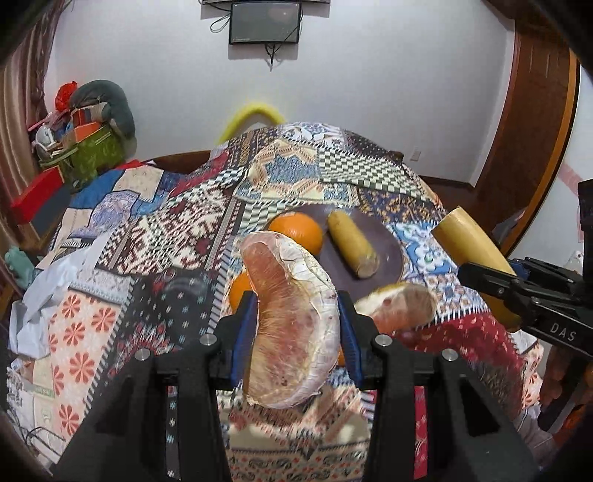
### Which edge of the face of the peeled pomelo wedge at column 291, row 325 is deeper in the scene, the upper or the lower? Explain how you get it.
Normal (right, down, forward): (-0.36, -0.46, -0.81)
Result: The upper edge.

